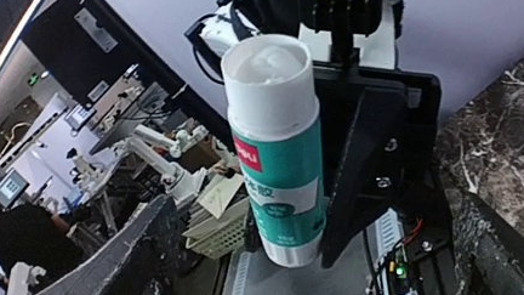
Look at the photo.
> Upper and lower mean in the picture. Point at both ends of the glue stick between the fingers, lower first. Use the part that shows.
(303, 265) and (261, 35)
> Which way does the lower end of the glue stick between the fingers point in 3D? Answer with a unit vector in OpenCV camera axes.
[0.16, 0.78, 0.61]
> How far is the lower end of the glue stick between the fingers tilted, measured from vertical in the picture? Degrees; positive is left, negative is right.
-10
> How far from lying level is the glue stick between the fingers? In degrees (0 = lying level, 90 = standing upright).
53 deg
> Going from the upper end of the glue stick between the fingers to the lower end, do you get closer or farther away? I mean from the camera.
farther away
